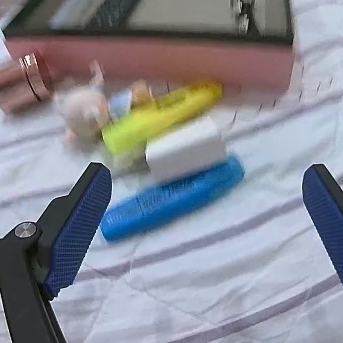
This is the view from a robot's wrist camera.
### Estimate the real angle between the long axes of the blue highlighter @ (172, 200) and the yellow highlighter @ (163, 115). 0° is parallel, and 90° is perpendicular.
20 degrees

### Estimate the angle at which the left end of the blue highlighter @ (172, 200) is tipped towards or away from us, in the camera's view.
2 degrees away

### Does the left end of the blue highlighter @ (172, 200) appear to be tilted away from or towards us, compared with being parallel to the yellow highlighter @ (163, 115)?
away

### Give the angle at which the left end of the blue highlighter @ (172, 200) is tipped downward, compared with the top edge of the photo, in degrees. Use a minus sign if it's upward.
23

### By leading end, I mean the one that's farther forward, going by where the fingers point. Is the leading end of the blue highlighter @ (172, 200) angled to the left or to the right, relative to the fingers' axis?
right

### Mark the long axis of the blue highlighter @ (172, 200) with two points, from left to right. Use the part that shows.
(100, 229) and (243, 167)

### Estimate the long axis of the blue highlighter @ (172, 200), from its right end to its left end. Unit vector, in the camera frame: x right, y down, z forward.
[-0.91, 0.41, -0.01]

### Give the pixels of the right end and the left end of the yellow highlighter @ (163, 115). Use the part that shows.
(220, 84) and (107, 147)

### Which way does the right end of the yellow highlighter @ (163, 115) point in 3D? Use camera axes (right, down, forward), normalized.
[0.79, -0.52, 0.31]

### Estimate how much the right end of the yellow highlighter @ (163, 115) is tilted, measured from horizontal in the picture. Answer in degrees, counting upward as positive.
29

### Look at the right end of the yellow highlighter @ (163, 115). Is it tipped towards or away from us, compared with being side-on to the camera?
away

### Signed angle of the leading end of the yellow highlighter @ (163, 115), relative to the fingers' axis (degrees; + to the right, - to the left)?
51

